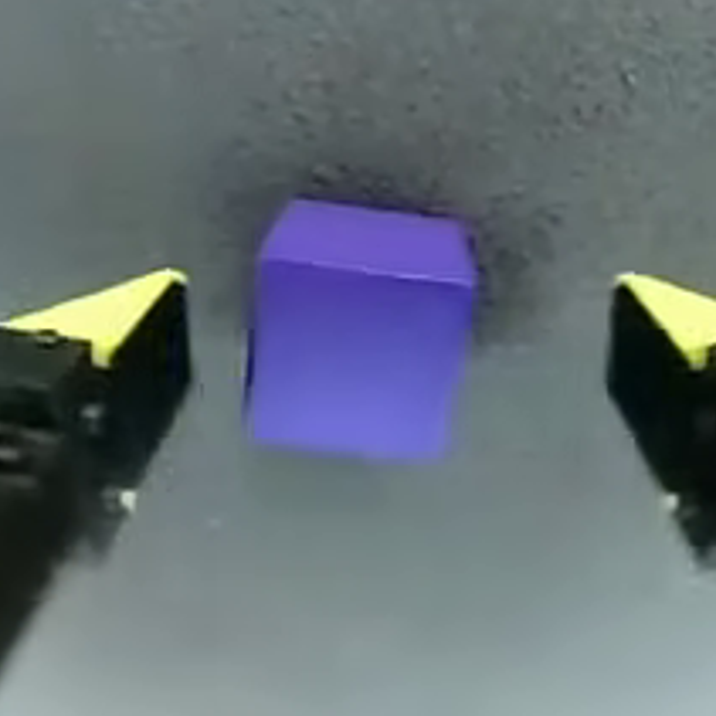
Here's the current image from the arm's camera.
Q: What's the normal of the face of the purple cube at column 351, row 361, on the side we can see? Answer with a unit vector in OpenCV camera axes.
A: (-0.06, 0.48, -0.88)
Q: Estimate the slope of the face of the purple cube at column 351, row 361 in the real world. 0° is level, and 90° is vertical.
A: 1 deg
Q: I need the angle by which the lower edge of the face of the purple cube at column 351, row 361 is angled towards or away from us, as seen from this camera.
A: away from us by 29 deg
